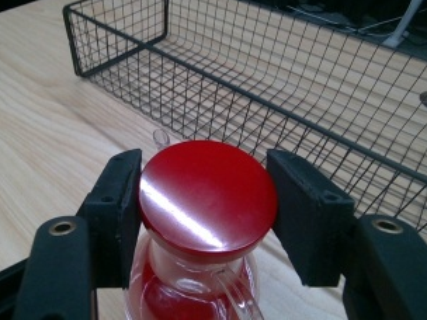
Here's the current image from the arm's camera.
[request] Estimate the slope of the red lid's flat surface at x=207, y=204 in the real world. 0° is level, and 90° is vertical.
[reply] 2 deg
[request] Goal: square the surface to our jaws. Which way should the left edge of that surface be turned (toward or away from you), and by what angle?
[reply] Turn it away from me by 2 deg
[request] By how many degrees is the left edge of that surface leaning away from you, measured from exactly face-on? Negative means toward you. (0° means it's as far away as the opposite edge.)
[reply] -8
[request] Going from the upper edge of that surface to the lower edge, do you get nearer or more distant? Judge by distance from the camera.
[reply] Nearer
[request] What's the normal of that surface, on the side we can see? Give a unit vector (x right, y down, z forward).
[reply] (0.13, -0.63, -0.77)
